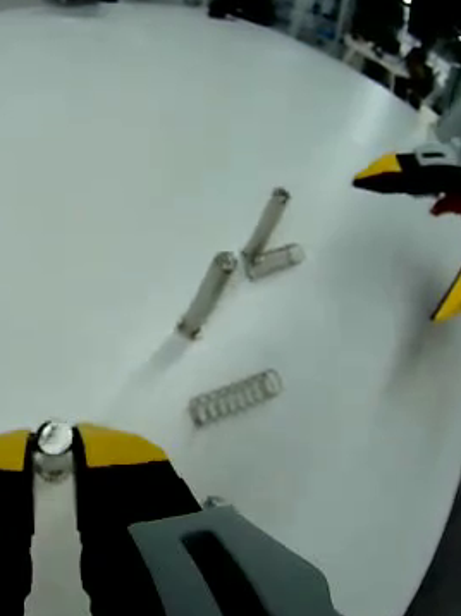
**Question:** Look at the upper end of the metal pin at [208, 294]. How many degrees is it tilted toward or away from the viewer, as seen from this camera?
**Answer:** Toward the viewer by 46°.

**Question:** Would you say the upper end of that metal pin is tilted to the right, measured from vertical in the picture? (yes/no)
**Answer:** Yes.

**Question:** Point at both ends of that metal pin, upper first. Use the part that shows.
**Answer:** [229, 252] and [184, 335]

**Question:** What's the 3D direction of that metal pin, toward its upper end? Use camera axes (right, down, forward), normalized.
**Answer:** (0.39, -0.58, -0.71)

